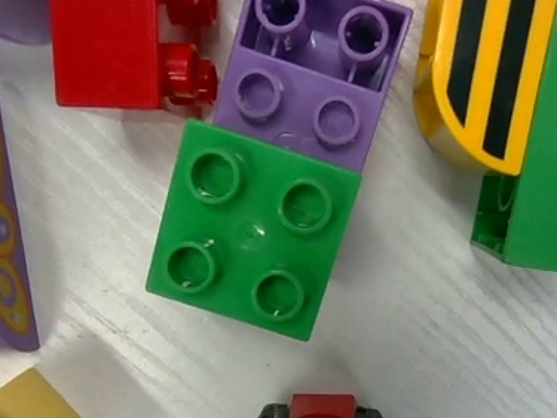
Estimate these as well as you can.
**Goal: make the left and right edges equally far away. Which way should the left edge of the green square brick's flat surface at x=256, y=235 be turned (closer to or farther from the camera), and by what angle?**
turn it closer to the camera by 7°

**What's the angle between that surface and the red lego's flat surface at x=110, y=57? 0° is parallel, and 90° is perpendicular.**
2°

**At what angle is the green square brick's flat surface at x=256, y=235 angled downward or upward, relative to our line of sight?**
down by 7°

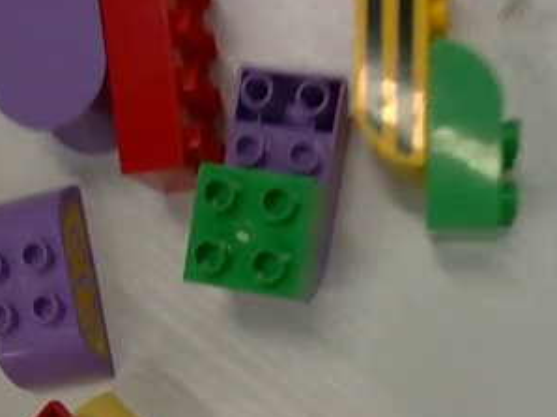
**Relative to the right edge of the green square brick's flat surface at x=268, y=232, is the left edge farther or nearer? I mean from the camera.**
farther

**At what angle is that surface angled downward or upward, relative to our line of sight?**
up by 7°

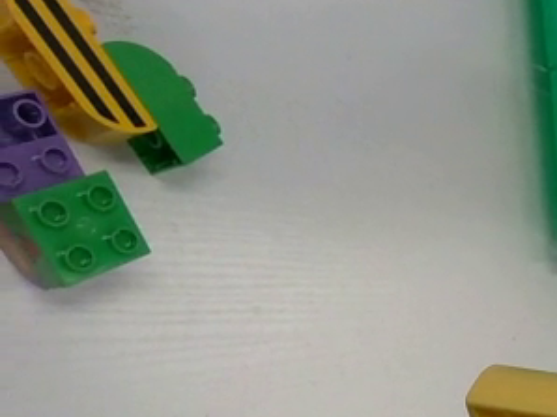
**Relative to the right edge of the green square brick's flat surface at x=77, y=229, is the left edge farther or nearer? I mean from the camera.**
nearer

